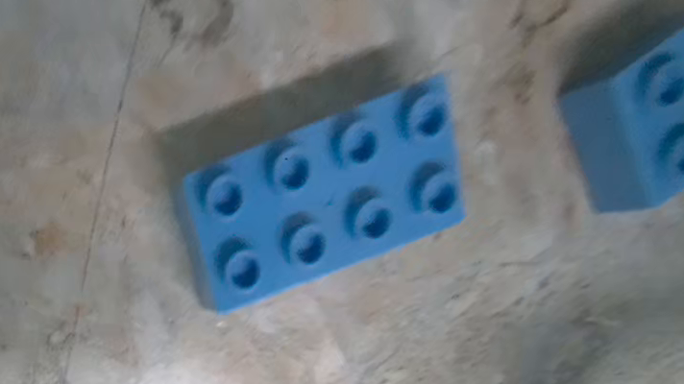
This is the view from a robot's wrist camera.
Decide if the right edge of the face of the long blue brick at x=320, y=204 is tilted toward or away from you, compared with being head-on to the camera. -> away
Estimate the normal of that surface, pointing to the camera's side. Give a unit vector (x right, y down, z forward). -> [0.36, -0.05, -0.93]
